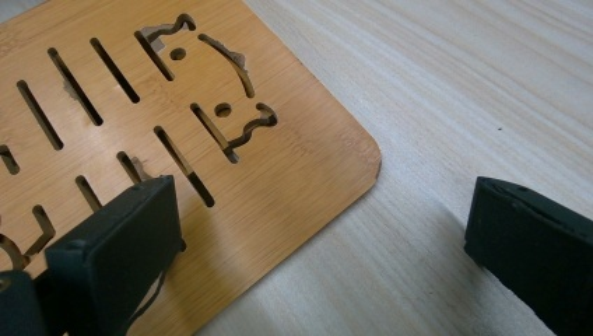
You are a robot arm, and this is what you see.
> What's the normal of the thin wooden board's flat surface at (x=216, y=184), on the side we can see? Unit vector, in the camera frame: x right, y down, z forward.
(0.02, -0.30, -0.95)
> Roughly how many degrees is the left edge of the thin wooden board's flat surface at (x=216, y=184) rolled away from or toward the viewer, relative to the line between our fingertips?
1 degree toward
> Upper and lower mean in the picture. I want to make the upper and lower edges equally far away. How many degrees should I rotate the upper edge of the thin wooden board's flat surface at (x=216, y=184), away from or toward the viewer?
Turn it 15 degrees toward the viewer
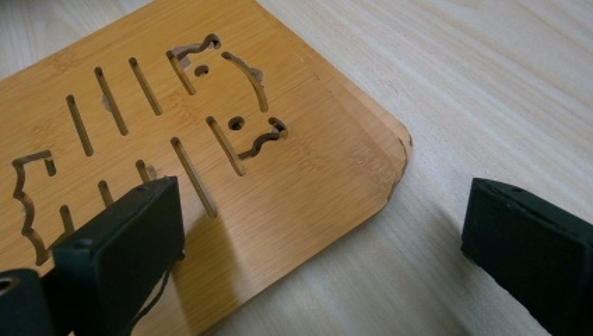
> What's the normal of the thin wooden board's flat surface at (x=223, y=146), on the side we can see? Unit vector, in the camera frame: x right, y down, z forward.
(-0.11, -0.38, -0.92)
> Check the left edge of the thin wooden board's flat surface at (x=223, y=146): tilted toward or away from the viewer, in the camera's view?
Away
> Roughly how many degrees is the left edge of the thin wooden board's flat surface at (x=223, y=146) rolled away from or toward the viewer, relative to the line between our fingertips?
7 degrees away
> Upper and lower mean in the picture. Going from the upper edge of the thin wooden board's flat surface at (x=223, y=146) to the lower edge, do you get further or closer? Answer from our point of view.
Closer
